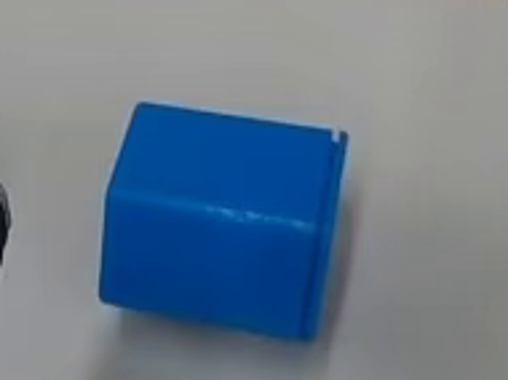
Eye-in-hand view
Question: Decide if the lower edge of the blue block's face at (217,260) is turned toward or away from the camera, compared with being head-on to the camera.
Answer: Away

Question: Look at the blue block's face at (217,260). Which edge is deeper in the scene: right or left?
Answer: Left

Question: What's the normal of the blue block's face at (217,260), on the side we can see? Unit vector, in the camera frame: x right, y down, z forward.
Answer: x=-0.14, y=0.40, z=-0.91

